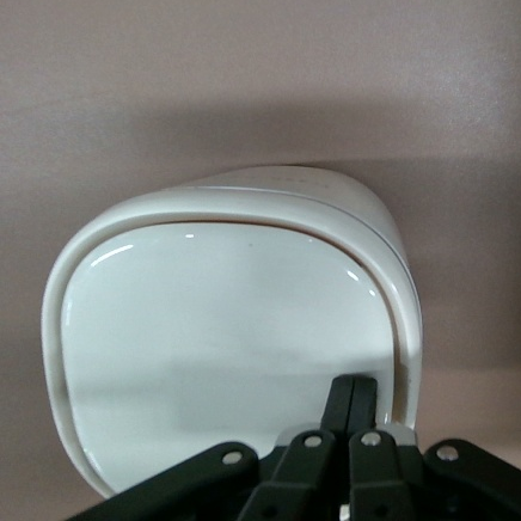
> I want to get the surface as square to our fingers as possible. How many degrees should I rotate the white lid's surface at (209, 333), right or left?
turn it left by 1°
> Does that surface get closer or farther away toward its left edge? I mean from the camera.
farther away
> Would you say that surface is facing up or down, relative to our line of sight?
down
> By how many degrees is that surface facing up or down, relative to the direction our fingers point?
down by 7°
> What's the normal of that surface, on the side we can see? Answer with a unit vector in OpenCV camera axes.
[-0.24, 0.29, -0.93]
